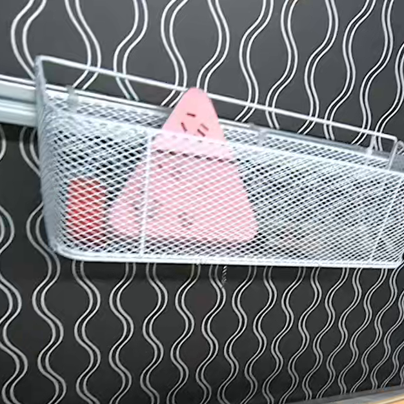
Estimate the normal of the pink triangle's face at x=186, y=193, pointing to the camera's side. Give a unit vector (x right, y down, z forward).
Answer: (0.31, 0.31, -0.90)
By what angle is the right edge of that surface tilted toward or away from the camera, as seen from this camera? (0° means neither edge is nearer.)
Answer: 17° away from the camera
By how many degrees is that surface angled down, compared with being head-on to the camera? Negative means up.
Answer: 18
